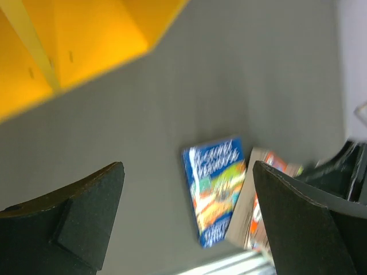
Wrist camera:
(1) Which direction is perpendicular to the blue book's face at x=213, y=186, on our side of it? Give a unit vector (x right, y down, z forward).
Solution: x=0.37, y=-0.01, z=-0.93
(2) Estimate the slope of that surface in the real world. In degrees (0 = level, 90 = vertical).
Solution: 2 deg
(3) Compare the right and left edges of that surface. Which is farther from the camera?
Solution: Right
